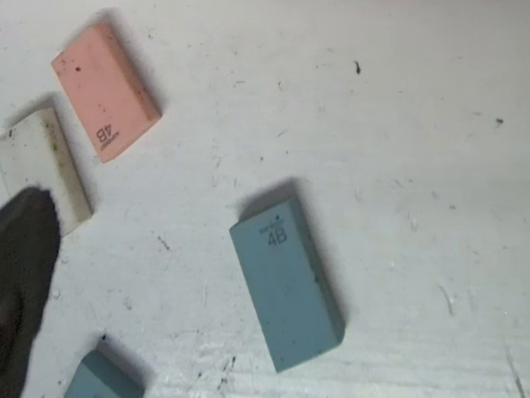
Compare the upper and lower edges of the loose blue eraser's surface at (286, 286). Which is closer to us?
upper
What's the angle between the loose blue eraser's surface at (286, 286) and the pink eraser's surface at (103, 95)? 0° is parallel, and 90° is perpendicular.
1°
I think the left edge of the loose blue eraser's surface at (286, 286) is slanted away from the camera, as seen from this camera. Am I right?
yep
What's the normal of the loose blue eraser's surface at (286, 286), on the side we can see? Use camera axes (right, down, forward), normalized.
[-0.32, 0.26, -0.91]
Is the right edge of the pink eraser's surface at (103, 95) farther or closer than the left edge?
closer
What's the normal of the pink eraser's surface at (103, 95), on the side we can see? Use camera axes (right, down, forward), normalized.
[-0.31, 0.24, -0.92]
